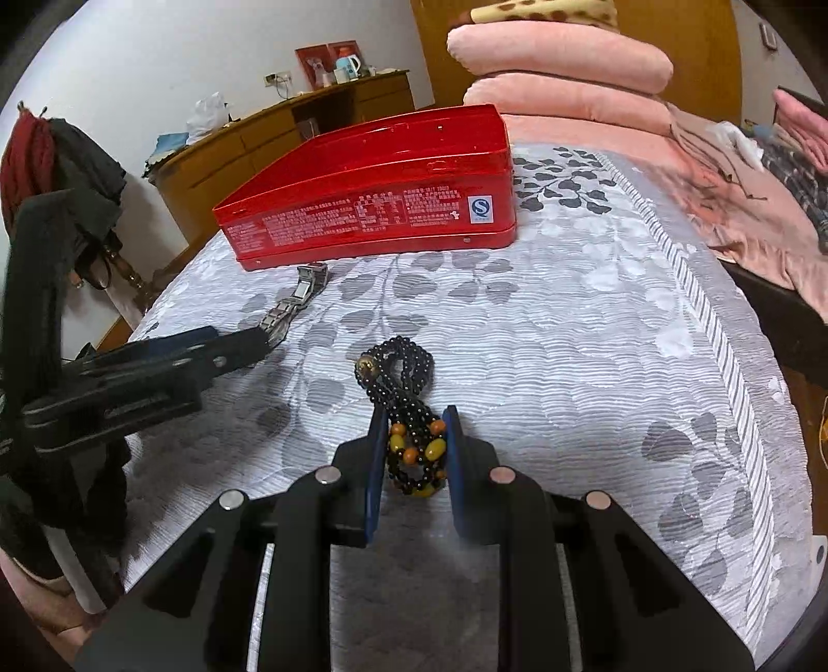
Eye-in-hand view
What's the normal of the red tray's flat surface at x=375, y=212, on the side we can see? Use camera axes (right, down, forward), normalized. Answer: [-0.18, 0.74, -0.64]
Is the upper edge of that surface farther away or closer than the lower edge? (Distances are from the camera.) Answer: closer
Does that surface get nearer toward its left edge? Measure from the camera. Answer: no
